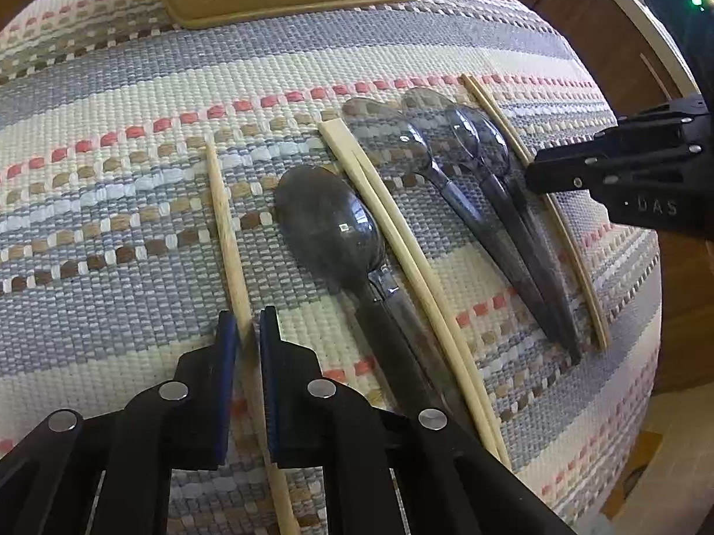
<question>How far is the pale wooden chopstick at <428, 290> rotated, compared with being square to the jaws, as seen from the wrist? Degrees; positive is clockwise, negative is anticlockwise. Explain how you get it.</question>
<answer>Ends: upper <326, 119>; lower <502, 472>
Axis, lower to upper (right, down, forward): [-0.48, -0.88, 0.04]
Fingers: [-0.29, -0.35, 0.89]
Result: -30</answer>
